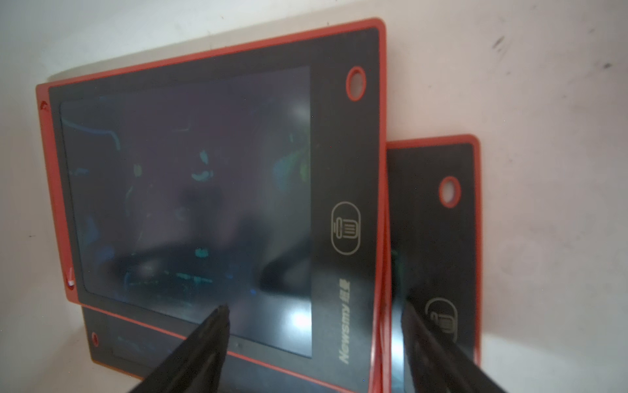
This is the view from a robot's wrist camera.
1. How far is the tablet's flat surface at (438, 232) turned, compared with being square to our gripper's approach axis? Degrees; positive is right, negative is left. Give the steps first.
Normal (right, down, forward): x=-0.29, y=0.12, z=-0.95
Fingers: x=0.01, y=-0.46, z=0.89
Result: -17
